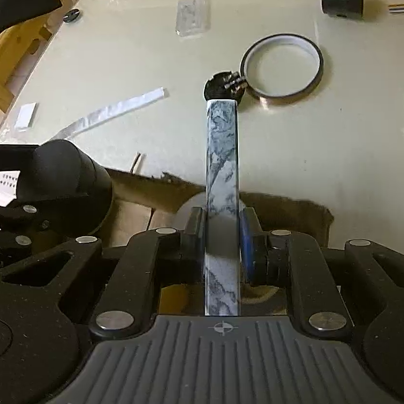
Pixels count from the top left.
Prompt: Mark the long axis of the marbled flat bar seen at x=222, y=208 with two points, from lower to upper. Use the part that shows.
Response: x=223, y=315 and x=222, y=99

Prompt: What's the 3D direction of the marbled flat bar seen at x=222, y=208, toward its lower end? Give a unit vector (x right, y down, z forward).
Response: [-0.02, 0.94, -0.35]

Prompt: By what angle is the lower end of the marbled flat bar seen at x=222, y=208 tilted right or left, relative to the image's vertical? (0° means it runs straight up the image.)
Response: 0°

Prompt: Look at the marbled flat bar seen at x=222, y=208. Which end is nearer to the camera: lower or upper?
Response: the lower end

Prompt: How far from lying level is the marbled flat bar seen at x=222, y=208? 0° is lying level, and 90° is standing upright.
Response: 0°

